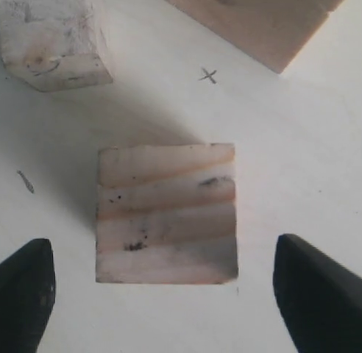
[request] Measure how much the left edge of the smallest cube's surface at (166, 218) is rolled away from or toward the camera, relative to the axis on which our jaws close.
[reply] 6° away
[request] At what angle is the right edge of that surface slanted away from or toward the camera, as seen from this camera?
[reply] 4° toward
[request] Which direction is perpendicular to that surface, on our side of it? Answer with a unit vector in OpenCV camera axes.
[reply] [-0.02, -0.05, -1.00]
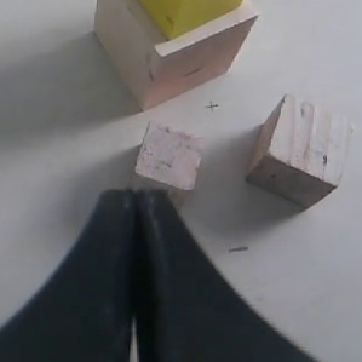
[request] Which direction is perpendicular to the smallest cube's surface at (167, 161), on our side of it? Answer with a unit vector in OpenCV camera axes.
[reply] [0.19, -0.32, -0.93]
